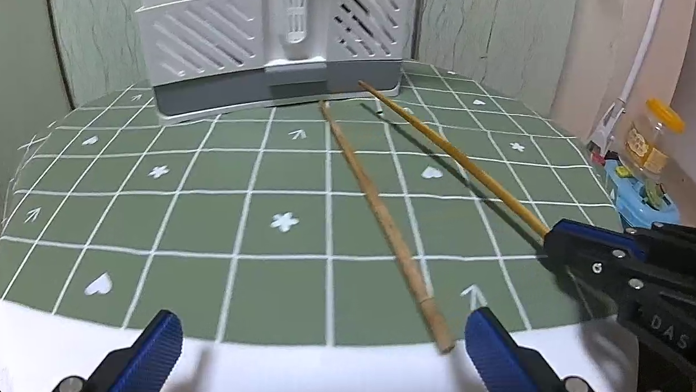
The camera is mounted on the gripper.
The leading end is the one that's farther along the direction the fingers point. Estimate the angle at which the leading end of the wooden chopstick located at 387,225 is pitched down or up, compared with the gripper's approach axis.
28° up

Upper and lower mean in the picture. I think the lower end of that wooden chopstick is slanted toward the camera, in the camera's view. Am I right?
yes

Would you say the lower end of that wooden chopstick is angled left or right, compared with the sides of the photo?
right

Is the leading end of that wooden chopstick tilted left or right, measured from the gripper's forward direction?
left

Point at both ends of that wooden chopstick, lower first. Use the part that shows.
449,351 and 320,102

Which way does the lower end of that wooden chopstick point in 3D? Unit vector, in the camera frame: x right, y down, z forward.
x=0.28, y=0.62, z=-0.73

